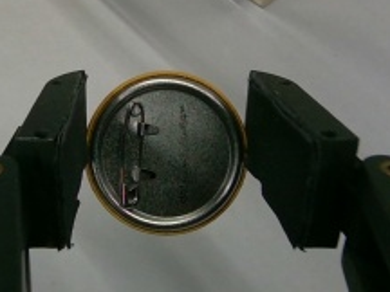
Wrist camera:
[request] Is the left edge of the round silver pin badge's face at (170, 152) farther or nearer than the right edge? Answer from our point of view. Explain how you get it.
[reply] Normal (right, down, forward): (0.21, 0.06, -0.98)
Result: Nearer
